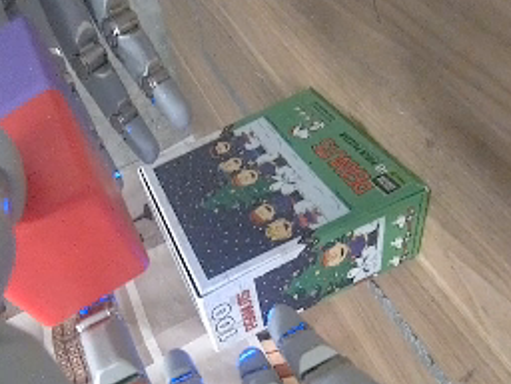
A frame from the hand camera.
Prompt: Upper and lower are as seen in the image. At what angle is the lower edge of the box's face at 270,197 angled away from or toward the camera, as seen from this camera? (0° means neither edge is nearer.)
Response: toward by 53°

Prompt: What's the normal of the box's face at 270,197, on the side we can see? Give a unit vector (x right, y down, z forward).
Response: [-0.17, -0.80, -0.58]

